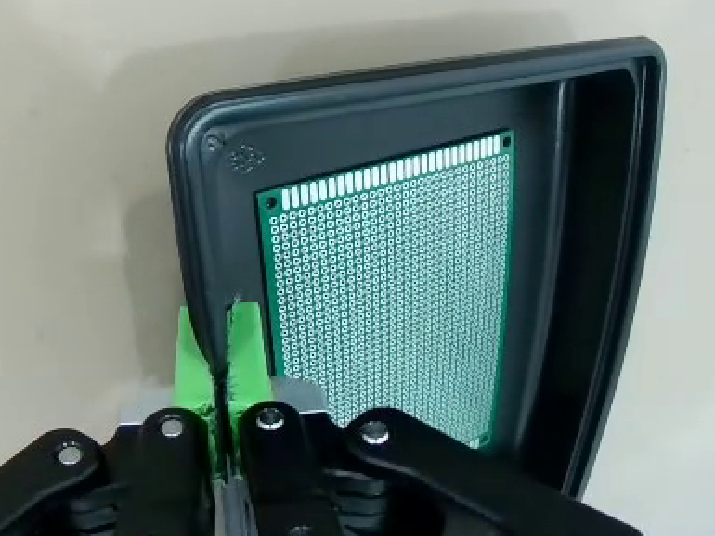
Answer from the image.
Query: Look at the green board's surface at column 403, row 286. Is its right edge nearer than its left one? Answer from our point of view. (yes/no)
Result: no
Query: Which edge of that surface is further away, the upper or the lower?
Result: the lower edge
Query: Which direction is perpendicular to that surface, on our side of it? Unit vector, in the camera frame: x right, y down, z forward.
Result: x=0.47, y=0.41, z=-0.78
